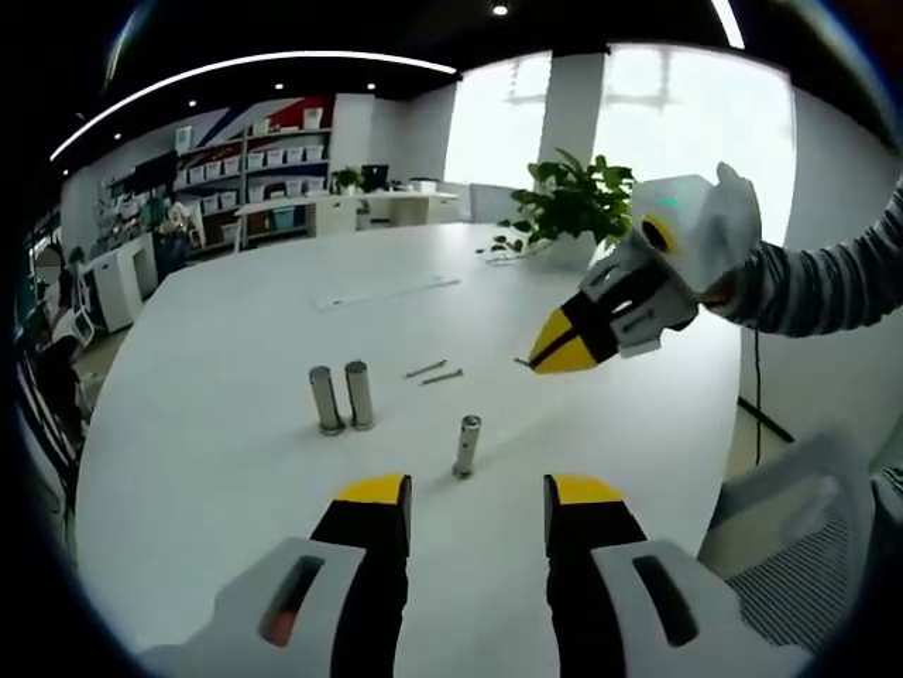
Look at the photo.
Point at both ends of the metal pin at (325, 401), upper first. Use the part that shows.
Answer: (318, 366) and (333, 435)
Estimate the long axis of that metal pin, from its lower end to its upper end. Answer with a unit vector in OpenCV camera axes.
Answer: (0.09, -0.88, -0.47)
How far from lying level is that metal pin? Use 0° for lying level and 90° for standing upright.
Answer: 88 deg
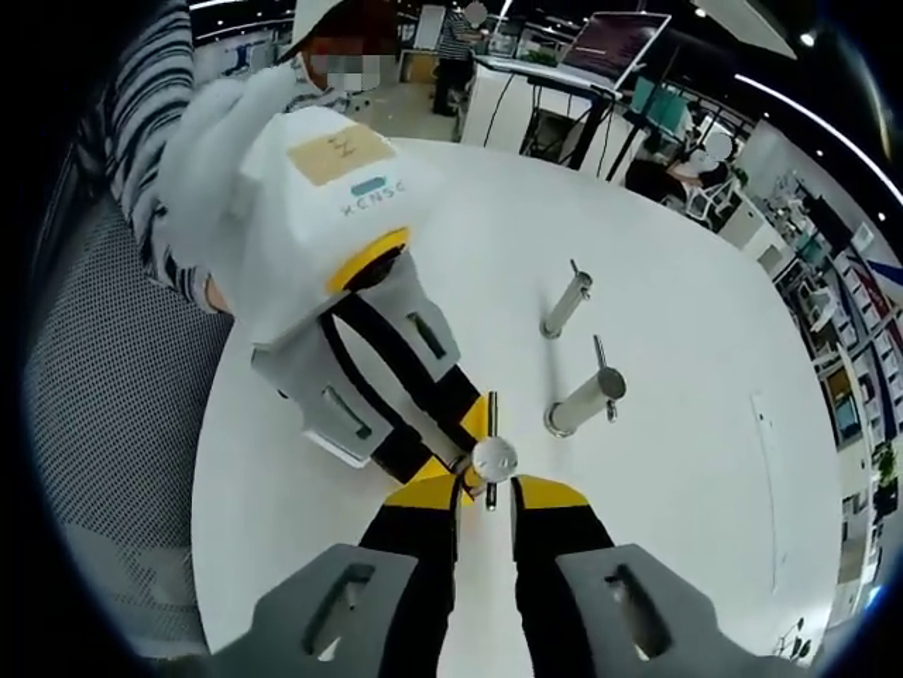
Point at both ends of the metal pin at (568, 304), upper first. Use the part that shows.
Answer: (590, 271) and (545, 336)
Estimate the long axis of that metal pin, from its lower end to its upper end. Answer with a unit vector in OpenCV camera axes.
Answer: (0.14, -0.53, -0.83)
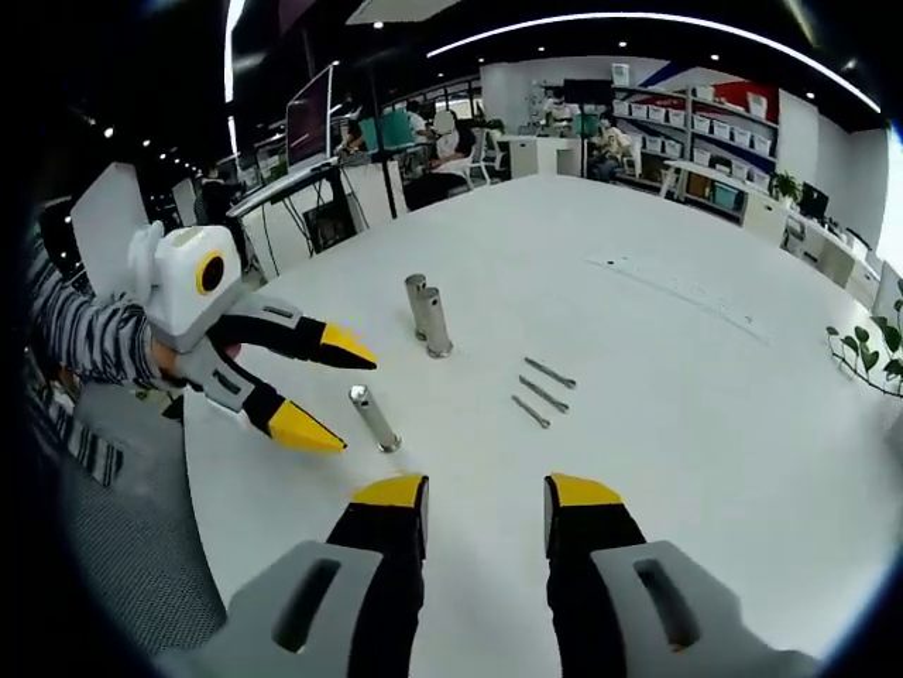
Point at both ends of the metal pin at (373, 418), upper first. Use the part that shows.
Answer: (354, 385) and (394, 450)
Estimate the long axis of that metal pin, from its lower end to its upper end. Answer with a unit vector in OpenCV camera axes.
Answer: (-0.16, -0.75, -0.64)
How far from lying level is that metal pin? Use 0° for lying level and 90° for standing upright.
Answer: 89 deg
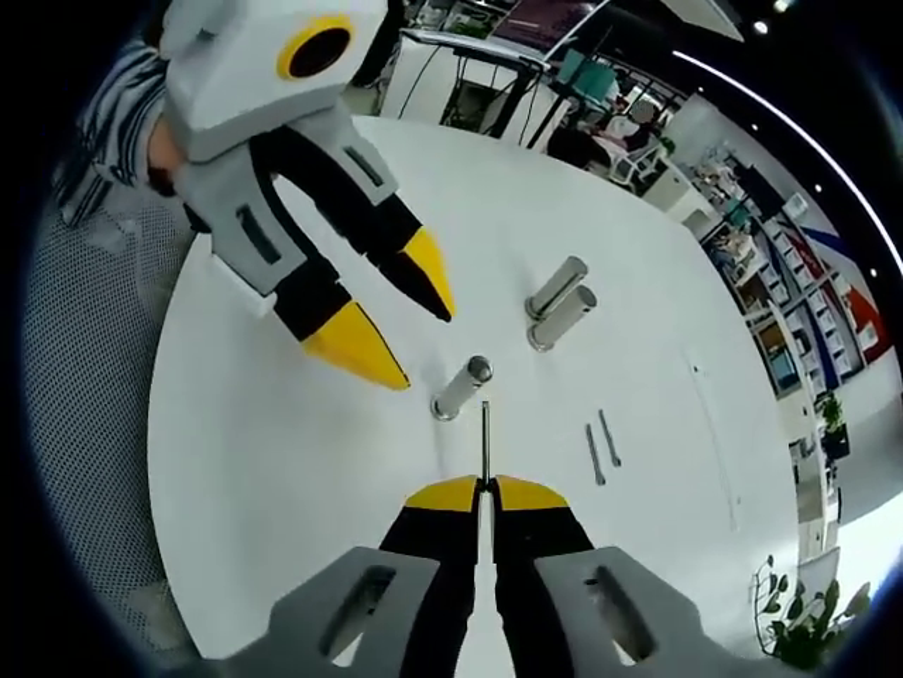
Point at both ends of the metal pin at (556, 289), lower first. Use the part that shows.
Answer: (529, 316) and (582, 261)
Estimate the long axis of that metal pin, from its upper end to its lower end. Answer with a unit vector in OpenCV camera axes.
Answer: (-0.33, 0.48, 0.82)
